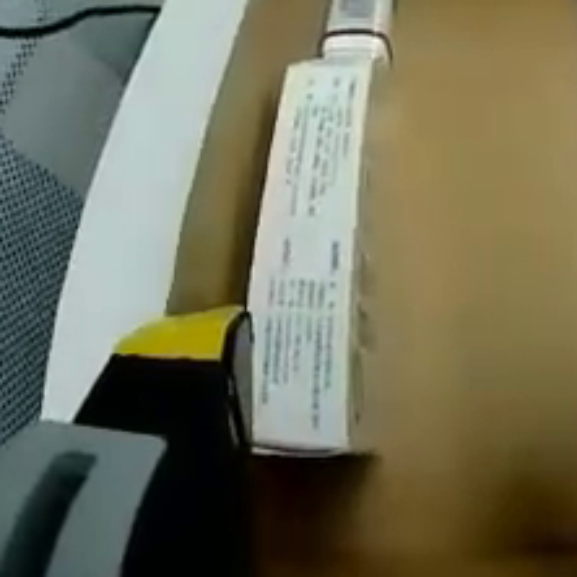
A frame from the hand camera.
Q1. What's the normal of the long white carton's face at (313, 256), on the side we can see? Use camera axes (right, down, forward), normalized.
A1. (-0.28, -0.30, -0.91)

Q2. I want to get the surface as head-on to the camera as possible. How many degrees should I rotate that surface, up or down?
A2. Turn it 21° down.

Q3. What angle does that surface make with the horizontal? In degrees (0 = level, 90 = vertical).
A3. 2°.

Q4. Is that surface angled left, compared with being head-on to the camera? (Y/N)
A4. Y

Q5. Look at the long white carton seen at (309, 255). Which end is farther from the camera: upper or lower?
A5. The upper end.

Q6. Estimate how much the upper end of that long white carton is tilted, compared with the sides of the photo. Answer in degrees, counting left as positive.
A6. -3

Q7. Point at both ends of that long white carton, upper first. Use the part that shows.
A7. (328, 54) and (305, 455)

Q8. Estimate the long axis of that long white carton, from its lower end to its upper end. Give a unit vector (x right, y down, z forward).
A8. (0.08, -0.96, 0.28)

